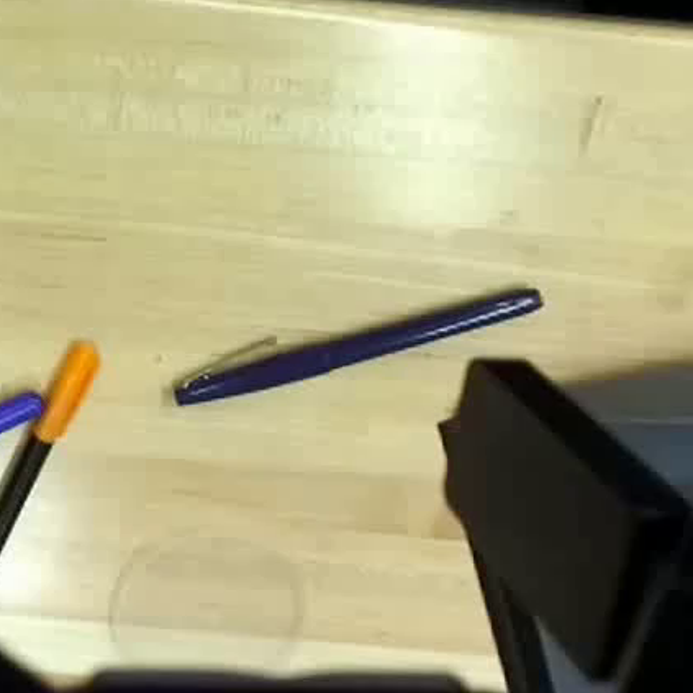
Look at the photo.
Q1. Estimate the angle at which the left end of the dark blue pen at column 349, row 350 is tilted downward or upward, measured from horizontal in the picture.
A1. 15° down

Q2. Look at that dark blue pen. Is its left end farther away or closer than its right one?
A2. closer

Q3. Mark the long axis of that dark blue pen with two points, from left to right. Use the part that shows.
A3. column 174, row 398 and column 541, row 297

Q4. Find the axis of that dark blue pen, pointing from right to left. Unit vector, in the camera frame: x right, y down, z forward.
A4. x=-0.92, y=0.28, z=-0.27

